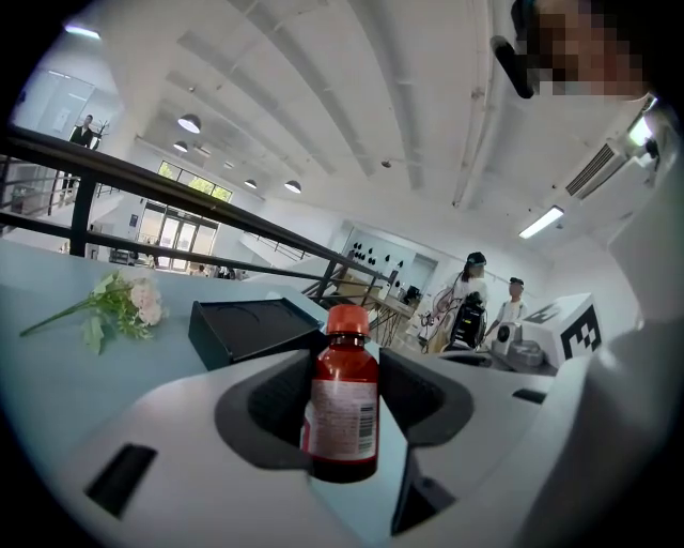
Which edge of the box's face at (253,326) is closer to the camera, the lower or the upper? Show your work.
Normal (right, down, forward): [0.45, -0.89, -0.08]
Result: Lower.
